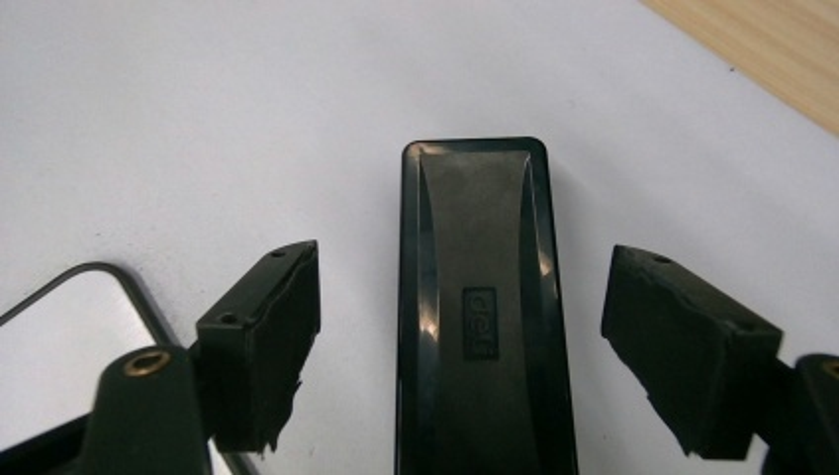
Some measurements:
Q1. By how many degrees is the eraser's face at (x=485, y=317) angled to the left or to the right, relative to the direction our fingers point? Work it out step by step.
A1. Normal (right, down, forward): x=-0.08, y=-0.31, z=-0.95
Fingers: x=-0.01, y=-0.31, z=0.95
Result: left by 6 degrees

